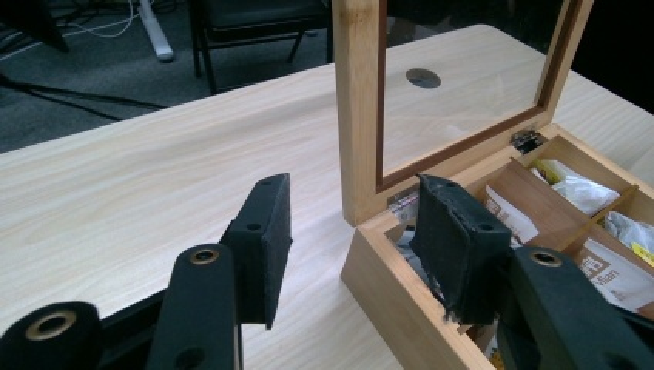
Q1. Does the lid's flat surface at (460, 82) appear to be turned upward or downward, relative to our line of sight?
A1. Down

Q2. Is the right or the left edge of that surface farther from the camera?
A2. Right

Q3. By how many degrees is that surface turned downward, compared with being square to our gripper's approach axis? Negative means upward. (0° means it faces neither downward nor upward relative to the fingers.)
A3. 14

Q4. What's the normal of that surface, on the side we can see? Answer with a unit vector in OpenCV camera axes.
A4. [0.56, 0.44, -0.71]

